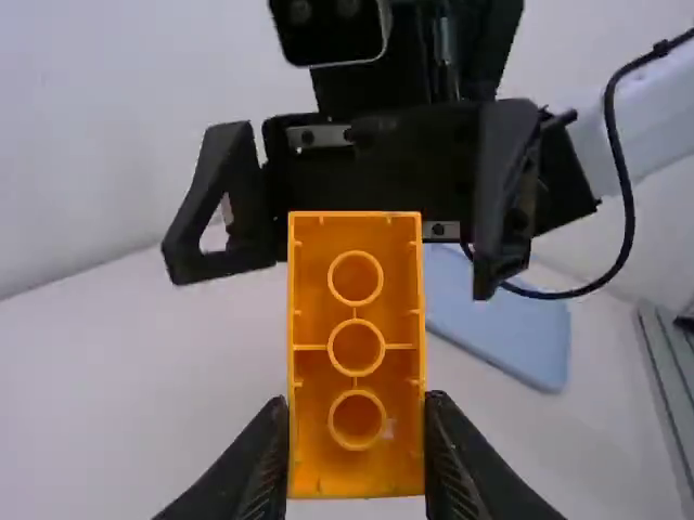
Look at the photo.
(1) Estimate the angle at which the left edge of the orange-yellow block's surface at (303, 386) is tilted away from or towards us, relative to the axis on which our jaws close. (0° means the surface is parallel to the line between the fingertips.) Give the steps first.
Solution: Normal (right, down, forward): [-0.02, -0.18, -0.98]
Line between the fingertips: [1.00, -0.01, -0.03]
Result: 0 deg
